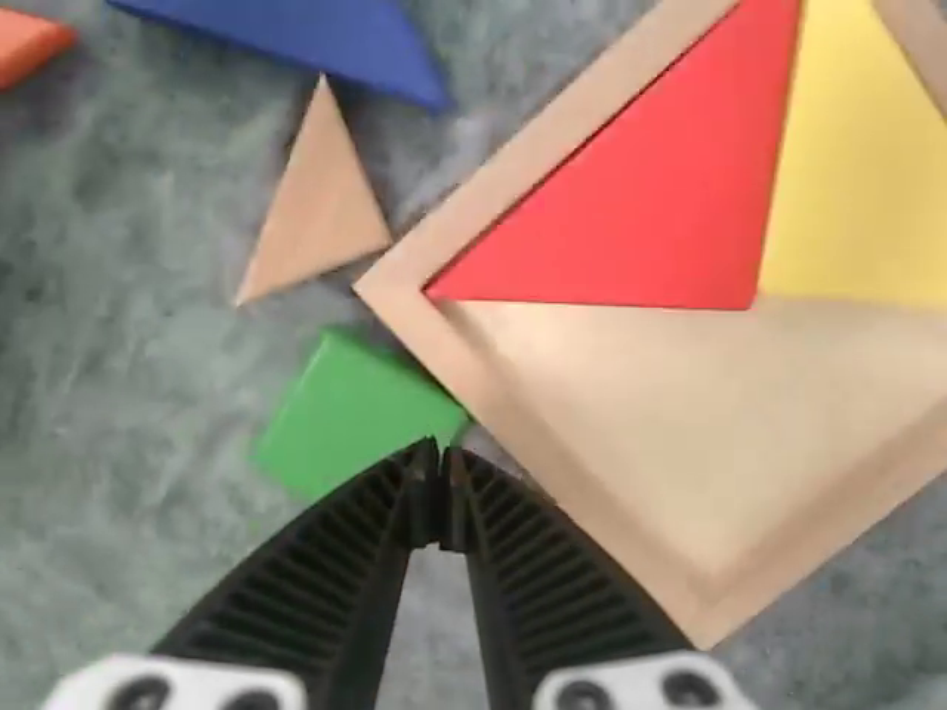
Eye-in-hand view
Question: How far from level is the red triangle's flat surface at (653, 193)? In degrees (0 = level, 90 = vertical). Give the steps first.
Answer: Normal (right, down, forward): (0.03, 0.21, -0.98)
Up: (0.03, 0.23, -0.97)
Result: 1°

